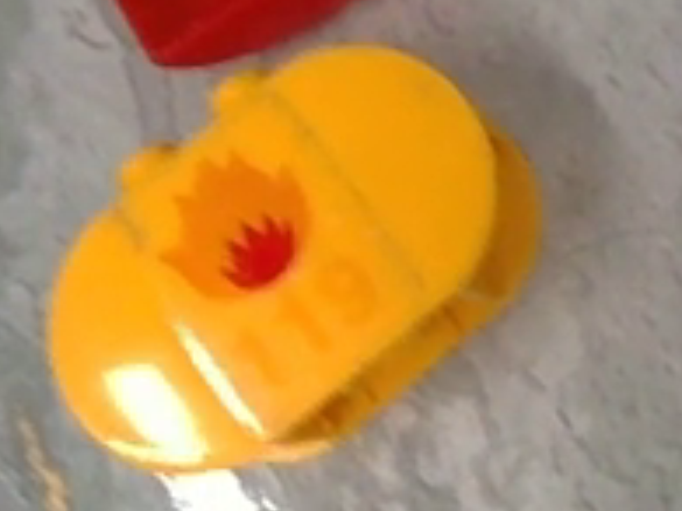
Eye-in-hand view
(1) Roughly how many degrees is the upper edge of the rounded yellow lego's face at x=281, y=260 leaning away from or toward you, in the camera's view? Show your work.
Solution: Normal (right, down, forward): (-0.28, -0.10, -0.95)
Result: 6° away from me
